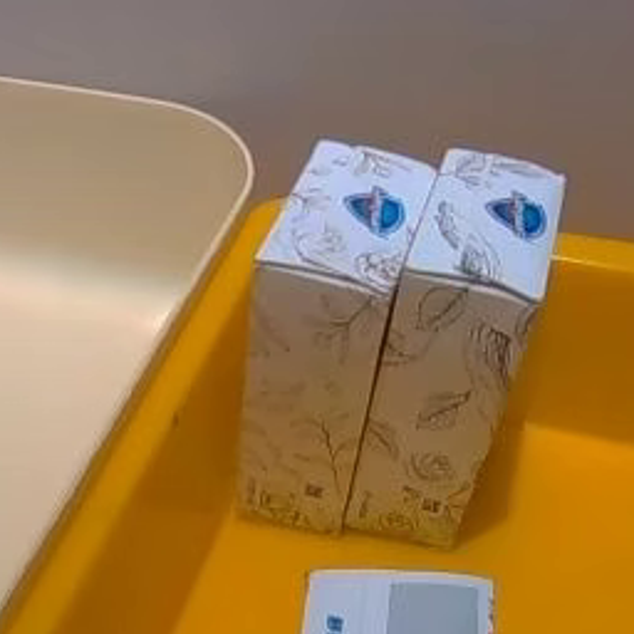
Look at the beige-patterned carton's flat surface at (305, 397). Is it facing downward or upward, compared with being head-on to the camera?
Down
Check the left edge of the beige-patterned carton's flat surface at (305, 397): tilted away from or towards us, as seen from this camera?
Away
